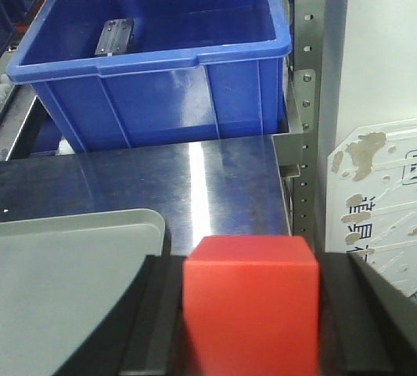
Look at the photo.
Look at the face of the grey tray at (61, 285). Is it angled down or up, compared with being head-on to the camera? up
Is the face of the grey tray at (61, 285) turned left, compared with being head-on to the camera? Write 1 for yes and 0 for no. 1
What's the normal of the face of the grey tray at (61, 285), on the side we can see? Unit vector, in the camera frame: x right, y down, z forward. (-0.19, -0.67, -0.72)
